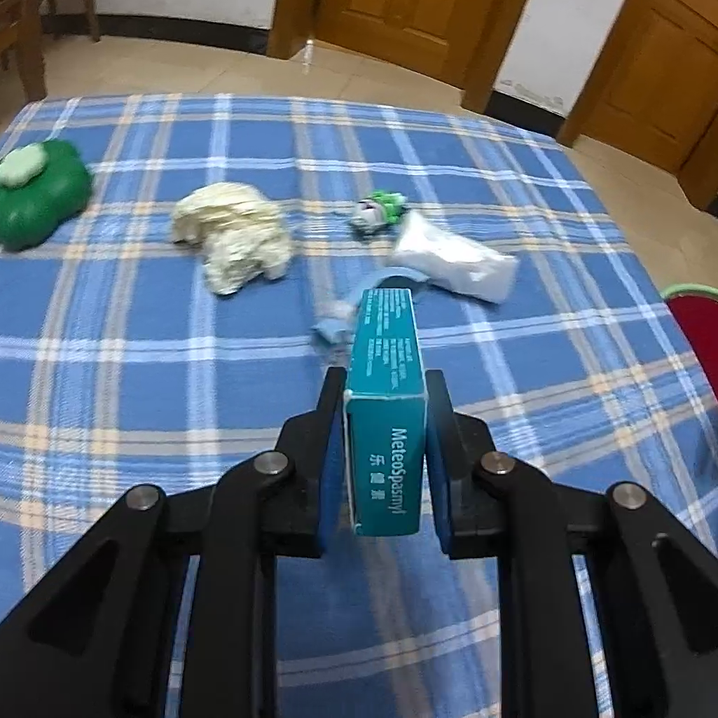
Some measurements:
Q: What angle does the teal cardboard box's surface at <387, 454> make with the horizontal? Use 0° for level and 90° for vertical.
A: 52°
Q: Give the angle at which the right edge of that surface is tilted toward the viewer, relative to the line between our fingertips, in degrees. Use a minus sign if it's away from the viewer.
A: -2
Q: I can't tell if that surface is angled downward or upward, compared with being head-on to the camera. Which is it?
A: downward
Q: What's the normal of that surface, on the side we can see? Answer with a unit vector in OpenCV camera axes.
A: (-0.03, 0.36, -0.93)
